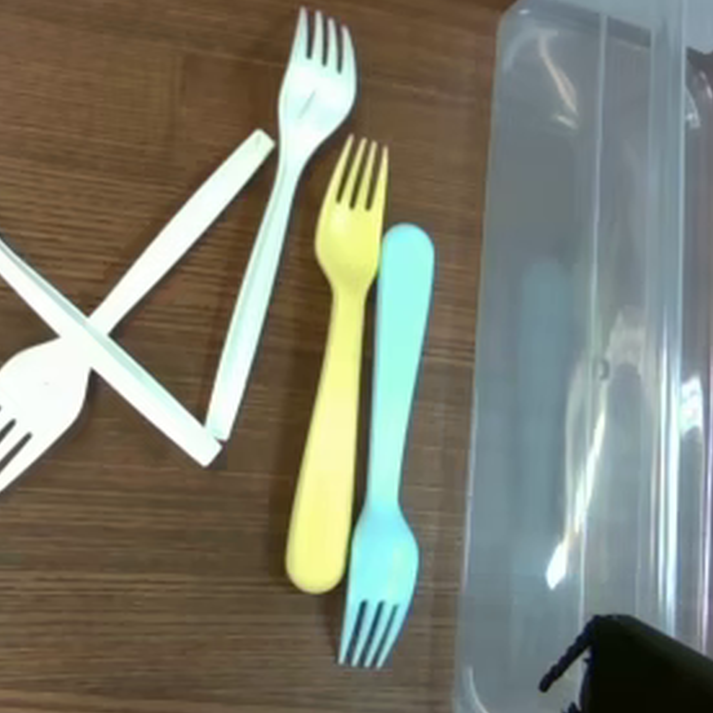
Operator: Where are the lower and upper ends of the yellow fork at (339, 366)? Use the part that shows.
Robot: (316, 593) and (361, 138)
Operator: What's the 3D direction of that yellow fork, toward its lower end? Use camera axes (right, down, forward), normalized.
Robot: [-0.09, 0.97, -0.24]
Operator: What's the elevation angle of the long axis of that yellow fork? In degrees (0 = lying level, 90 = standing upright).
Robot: 1°.
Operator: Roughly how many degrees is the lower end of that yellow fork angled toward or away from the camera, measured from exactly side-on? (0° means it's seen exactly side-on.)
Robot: 14° toward.
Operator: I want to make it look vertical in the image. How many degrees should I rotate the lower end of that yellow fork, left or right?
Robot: Turn it 6° right.
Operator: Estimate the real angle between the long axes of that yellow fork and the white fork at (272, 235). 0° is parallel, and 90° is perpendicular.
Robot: 10°.
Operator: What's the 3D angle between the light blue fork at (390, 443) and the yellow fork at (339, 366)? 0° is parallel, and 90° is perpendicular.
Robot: 1°.
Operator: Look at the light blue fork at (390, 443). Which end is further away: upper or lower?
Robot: Upper.
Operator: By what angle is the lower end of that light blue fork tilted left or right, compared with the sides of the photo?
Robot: 5° left.
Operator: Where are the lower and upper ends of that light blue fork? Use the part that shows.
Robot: (371, 668) and (408, 225)
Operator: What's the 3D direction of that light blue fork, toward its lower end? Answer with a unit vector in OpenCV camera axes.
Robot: [-0.09, 0.96, -0.26]
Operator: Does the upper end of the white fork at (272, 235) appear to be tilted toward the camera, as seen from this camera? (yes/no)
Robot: No.
